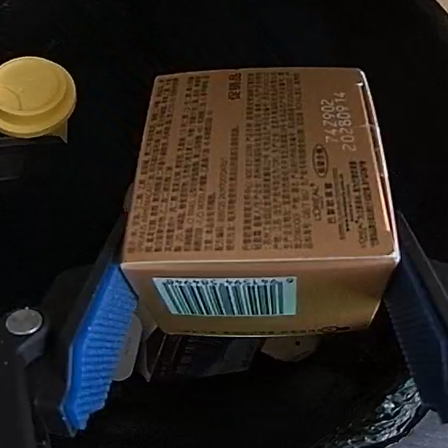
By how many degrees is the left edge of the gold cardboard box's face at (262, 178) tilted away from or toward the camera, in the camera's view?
6° away

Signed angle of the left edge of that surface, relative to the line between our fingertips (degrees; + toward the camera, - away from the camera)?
-5

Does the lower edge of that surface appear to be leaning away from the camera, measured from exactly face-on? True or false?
false

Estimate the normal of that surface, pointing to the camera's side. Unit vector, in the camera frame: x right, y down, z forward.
[-0.14, -0.48, -0.87]

